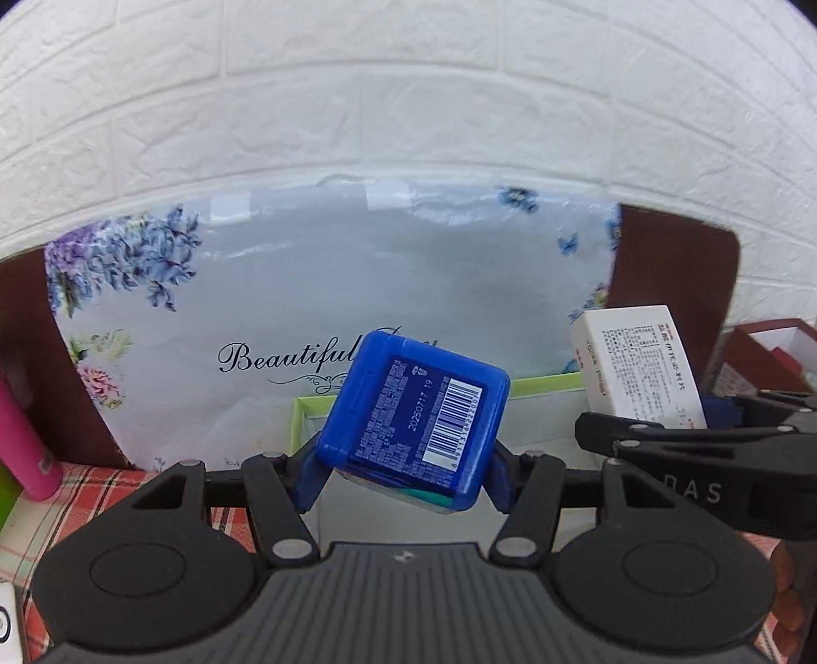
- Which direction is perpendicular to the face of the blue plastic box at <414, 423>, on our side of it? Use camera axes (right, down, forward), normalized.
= x=0.05, y=-0.46, z=-0.89
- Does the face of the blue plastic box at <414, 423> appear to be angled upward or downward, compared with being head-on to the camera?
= up
